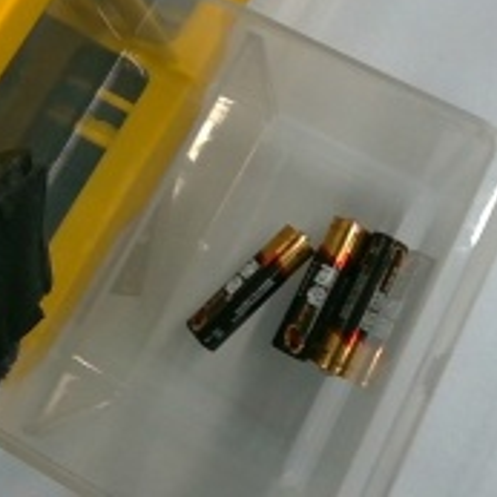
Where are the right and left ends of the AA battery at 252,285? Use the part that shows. 304,235 and 198,338
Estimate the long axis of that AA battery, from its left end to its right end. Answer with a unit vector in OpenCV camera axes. [0.72, -0.69, 0.05]
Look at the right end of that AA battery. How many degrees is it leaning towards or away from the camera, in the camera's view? 1° away
